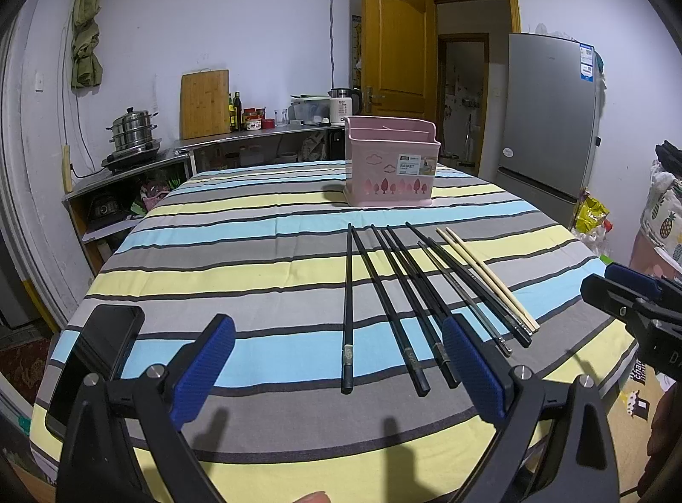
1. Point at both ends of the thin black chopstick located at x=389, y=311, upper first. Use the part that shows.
x=351, y=225 and x=425, y=395
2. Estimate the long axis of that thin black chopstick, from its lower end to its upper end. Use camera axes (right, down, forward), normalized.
[-0.17, -0.53, 0.83]
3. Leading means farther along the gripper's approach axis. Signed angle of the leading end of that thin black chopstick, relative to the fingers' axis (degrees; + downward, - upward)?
-15
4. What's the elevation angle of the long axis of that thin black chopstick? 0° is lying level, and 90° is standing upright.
0 degrees
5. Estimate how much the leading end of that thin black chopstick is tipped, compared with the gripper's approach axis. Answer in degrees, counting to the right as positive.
-9
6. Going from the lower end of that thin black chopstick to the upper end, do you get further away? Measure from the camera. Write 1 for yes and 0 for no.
1
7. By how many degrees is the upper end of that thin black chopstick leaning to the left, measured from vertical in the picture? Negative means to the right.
24
